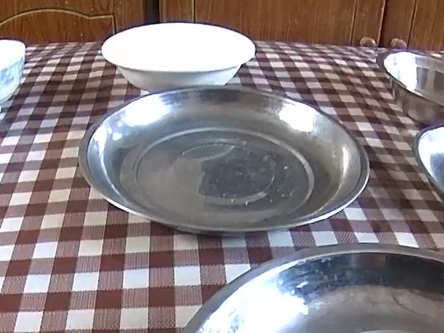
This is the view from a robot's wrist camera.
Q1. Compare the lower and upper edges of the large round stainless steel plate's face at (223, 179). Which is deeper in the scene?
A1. Upper.

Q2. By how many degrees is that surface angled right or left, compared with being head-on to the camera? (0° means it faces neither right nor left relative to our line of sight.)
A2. Right by 4°.

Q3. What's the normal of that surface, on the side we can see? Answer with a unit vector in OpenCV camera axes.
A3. [0.04, -0.84, -0.55]

